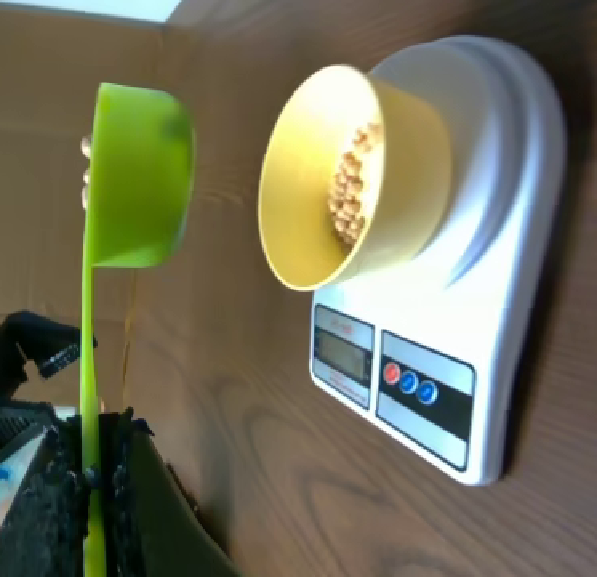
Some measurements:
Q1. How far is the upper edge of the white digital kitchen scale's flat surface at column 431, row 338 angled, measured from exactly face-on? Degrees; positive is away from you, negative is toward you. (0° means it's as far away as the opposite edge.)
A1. -5

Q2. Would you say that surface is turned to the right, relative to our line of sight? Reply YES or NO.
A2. NO

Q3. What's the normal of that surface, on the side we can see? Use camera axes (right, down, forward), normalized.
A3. [-0.88, 0.02, -0.48]

